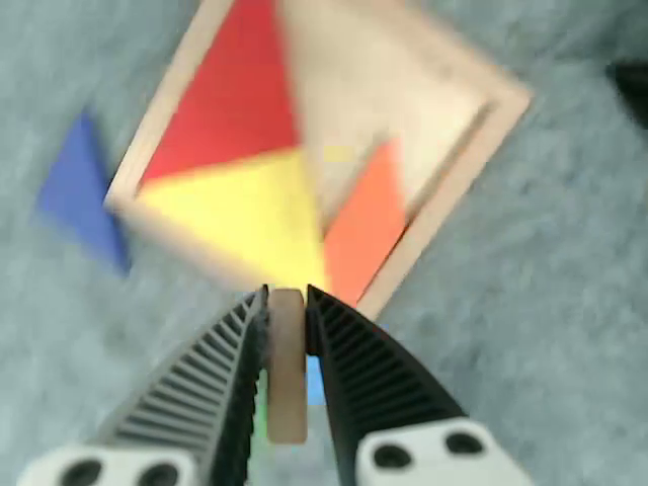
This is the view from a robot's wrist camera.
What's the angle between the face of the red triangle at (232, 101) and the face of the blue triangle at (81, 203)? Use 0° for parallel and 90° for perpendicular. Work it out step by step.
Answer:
Normal (right, down, forward): x=0.00, y=0.30, z=-0.95
Other normal: x=-0.12, y=0.30, z=-0.95
Result: 7 degrees
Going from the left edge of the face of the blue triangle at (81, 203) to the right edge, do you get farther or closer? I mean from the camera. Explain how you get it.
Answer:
Normal (right, down, forward): x=-0.12, y=0.30, z=-0.95
Result: Closer
